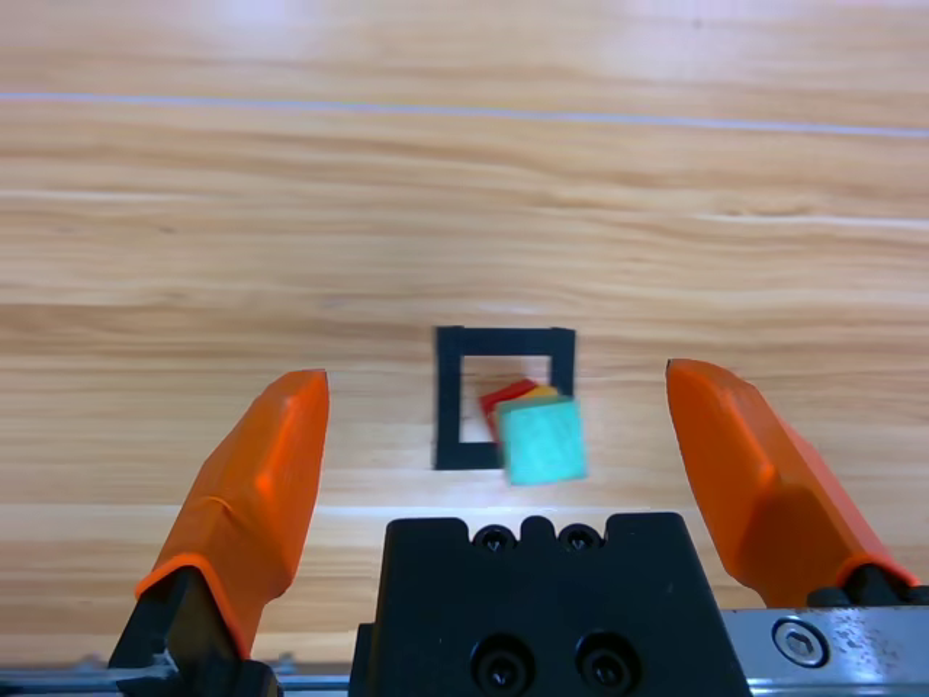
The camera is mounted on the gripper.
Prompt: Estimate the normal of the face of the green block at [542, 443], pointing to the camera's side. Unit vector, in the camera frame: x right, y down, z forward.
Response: x=-0.03, y=-0.05, z=-1.00

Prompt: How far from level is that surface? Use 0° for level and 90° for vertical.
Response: 6 degrees

